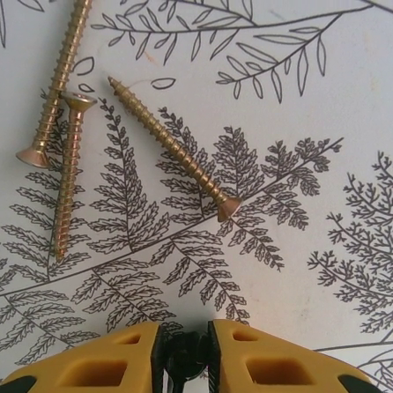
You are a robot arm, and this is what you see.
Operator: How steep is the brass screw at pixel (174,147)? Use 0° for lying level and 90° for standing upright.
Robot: 4°.
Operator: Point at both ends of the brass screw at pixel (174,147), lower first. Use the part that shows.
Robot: (235,212) and (108,77)
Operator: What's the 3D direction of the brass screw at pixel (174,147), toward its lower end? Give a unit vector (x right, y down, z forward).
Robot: x=0.68, y=0.71, z=0.16
